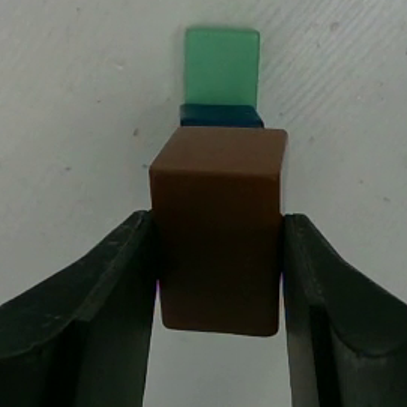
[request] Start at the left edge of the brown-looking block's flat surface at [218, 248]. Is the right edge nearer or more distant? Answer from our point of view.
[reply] Nearer
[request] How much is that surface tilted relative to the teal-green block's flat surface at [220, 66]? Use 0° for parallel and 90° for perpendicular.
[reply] 18°
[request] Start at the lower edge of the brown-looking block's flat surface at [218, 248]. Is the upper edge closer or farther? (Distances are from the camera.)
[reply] Closer
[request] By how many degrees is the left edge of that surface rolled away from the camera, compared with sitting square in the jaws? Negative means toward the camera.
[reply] 7
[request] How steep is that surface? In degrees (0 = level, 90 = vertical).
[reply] 16°
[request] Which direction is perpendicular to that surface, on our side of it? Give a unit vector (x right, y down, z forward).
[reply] [-0.18, 0.49, -0.86]
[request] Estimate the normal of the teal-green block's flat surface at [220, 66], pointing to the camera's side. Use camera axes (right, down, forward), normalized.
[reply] [0.00, 0.26, -0.97]
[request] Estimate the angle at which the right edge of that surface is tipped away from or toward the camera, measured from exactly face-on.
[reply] 1° away from the camera
